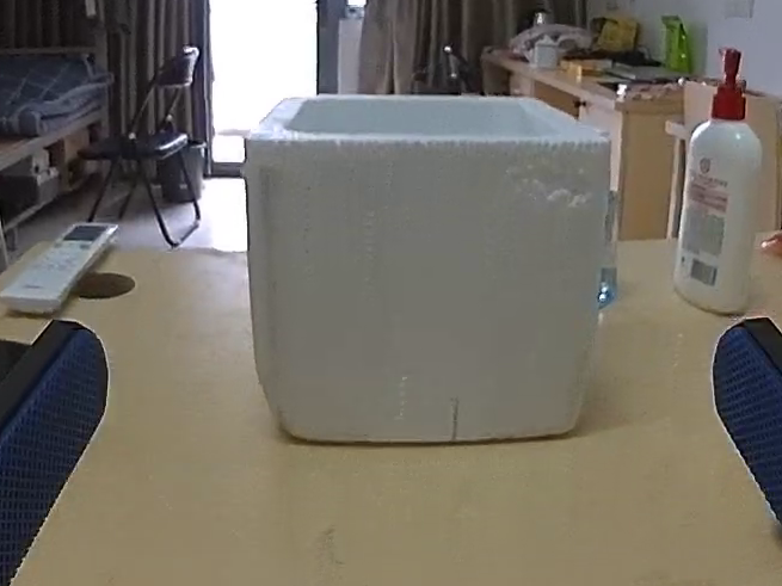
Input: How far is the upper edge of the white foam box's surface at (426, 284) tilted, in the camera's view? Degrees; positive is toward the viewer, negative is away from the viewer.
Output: 22
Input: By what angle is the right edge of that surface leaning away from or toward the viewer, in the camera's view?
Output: 5° away
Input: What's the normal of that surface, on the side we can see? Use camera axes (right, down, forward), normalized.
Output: [0.03, 0.38, -0.92]
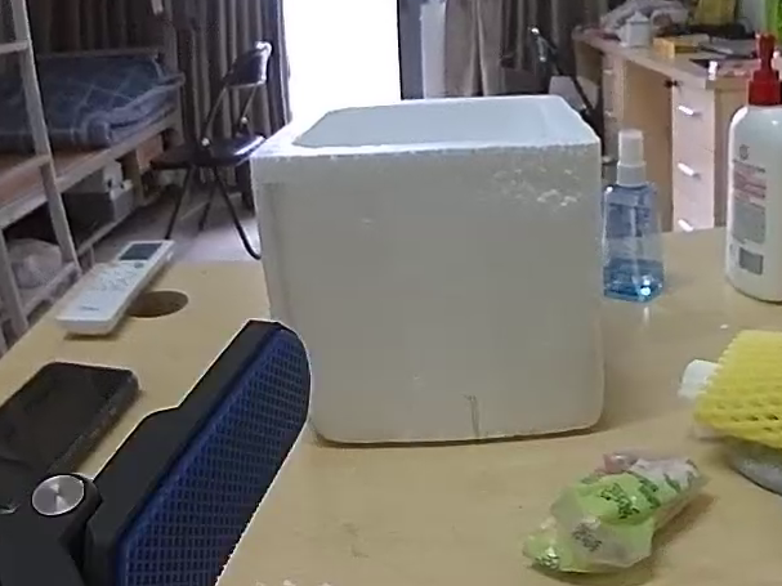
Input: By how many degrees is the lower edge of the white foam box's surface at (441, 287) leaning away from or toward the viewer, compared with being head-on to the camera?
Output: 22° away
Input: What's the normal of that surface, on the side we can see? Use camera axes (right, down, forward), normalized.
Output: [-0.07, 0.37, -0.92]
